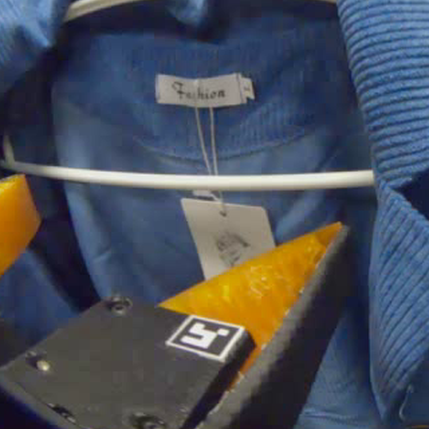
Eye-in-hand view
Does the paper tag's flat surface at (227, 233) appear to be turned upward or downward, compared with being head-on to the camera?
down
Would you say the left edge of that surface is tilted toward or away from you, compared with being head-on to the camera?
away
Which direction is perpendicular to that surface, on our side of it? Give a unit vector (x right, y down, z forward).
(-0.52, 0.43, -0.74)
